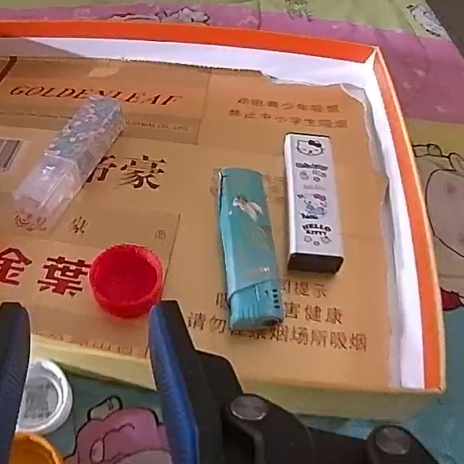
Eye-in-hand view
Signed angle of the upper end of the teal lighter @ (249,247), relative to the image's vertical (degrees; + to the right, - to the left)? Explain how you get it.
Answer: Ends: upper (239,166); lower (255,328)
Result: -6
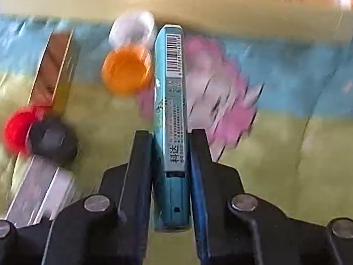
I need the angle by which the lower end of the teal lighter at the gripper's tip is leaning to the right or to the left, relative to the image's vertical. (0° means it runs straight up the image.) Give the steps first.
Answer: Ends: lower (173,230); upper (168,25)
Result: 2° to the right
